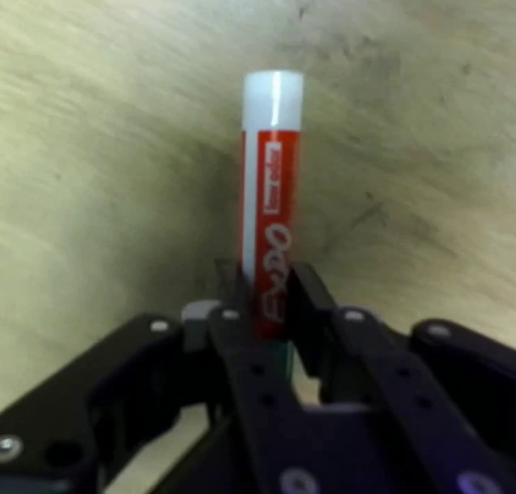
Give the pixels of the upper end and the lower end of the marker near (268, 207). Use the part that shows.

(270, 70) and (265, 337)

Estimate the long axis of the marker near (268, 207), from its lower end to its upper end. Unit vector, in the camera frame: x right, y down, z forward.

x=0.02, y=-0.99, z=-0.16

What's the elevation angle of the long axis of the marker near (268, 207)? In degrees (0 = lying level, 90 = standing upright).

14°

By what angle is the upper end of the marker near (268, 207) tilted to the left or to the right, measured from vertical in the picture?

to the right by 1°

